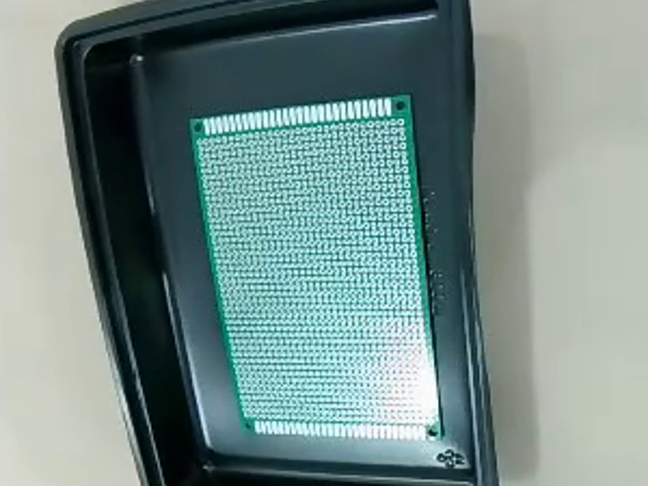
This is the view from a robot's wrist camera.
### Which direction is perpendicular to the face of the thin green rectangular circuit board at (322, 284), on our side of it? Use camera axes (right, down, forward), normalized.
x=-0.36, y=0.24, z=-0.90

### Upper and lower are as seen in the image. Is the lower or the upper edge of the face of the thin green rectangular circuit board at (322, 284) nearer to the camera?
The upper edge

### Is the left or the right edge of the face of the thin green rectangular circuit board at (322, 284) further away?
The left edge

